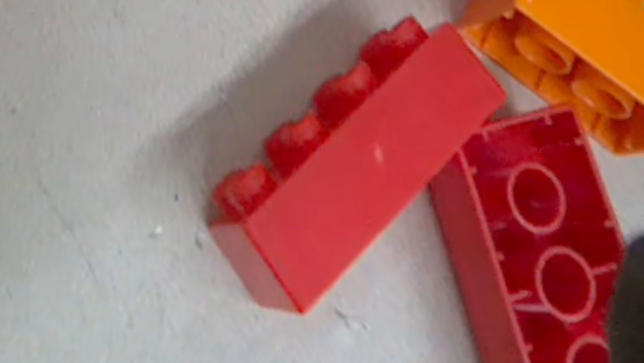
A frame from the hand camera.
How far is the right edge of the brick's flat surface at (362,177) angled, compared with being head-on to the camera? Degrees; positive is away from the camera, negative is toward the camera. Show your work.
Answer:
Normal (right, down, forward): [0.30, -0.08, -0.95]
Result: 20
